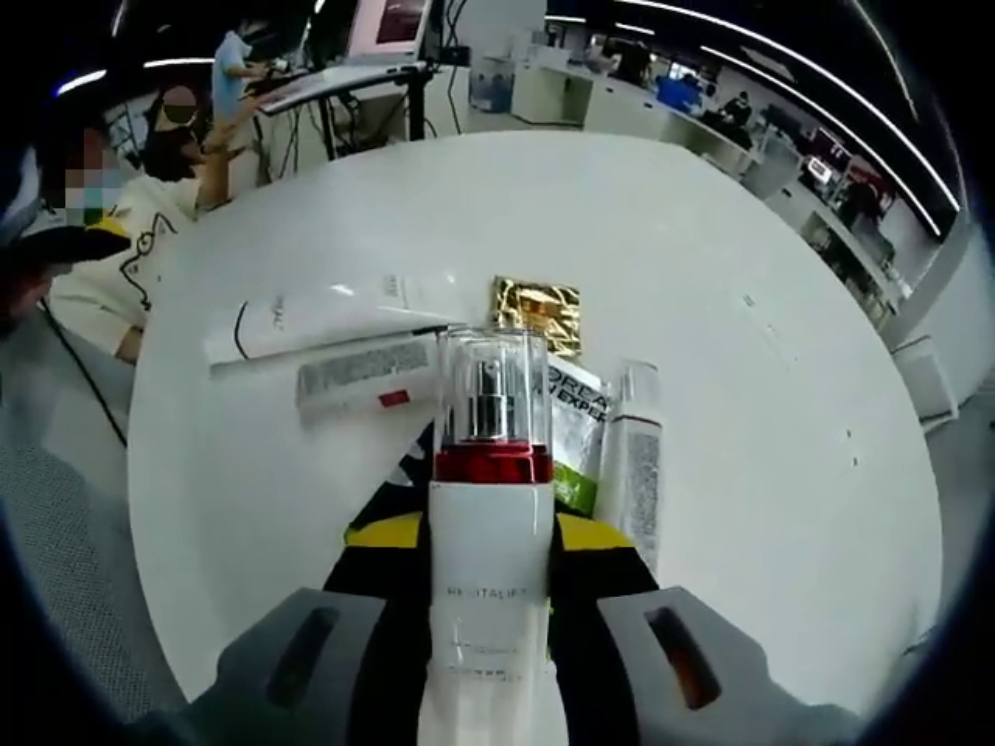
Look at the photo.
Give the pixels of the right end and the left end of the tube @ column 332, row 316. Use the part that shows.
column 464, row 297 and column 204, row 344
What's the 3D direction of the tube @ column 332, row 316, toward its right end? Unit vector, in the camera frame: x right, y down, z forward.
x=0.92, y=-0.17, z=0.34
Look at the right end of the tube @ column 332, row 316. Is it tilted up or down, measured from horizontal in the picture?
Up.
